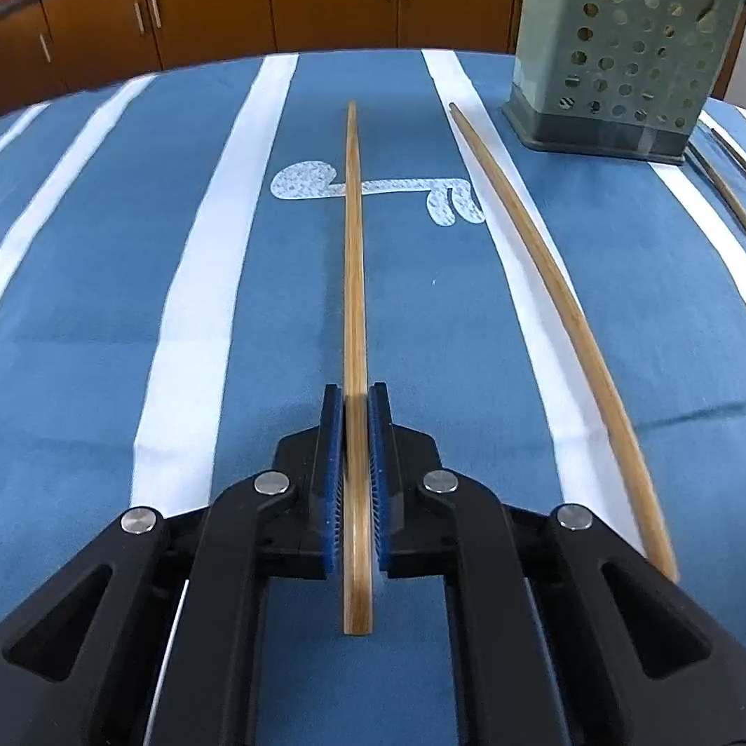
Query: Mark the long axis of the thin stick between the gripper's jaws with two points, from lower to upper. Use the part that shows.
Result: (360, 634) and (351, 101)
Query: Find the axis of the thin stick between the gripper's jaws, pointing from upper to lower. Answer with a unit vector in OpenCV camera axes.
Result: [0.04, 0.86, -0.51]
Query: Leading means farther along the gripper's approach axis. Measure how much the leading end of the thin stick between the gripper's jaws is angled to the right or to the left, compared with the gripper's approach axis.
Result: left by 1°
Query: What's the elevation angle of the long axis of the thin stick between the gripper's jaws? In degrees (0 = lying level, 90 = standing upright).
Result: 1°
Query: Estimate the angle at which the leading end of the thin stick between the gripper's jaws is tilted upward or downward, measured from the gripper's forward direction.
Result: up by 33°
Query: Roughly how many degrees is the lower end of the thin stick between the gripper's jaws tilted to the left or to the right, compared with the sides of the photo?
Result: right by 1°
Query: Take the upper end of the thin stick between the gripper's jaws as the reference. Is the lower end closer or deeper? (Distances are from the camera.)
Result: closer
